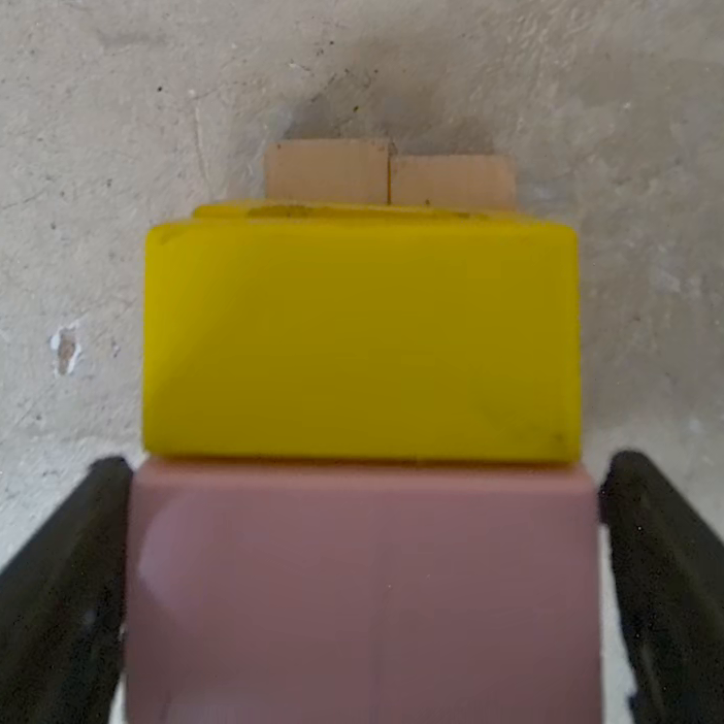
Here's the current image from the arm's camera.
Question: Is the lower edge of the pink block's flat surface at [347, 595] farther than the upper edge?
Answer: Yes.

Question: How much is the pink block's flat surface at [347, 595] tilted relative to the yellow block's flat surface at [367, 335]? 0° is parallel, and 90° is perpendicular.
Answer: 4 degrees.

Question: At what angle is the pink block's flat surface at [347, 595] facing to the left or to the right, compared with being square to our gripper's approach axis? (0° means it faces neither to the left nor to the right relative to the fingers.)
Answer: Left by 1 degree.

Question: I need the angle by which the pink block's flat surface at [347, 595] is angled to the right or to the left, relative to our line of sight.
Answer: Left by 2 degrees.

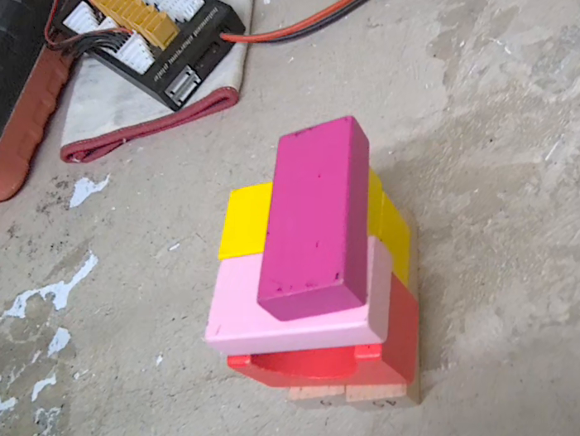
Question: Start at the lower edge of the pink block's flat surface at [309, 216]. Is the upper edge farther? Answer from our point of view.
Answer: Yes.

